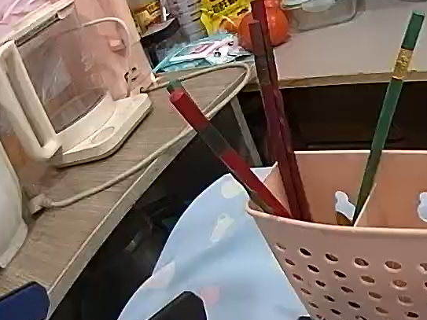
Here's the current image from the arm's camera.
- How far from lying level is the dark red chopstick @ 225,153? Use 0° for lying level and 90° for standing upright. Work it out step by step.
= Ends: upper 169,83; lower 285,221
Axis, lower to upper (right, down, forward): (-0.53, -0.56, -0.63)
Up: (-0.43, -0.78, -0.46)
Result: 73°
